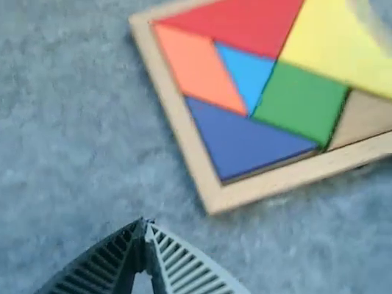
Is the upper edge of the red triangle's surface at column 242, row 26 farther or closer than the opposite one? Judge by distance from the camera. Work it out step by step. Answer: Normal (right, down, forward): [0.03, -0.42, -0.91]
Result: farther
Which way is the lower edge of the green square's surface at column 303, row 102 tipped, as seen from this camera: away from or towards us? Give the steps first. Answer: Normal (right, down, forward): [0.05, -0.39, -0.92]
Result: towards us
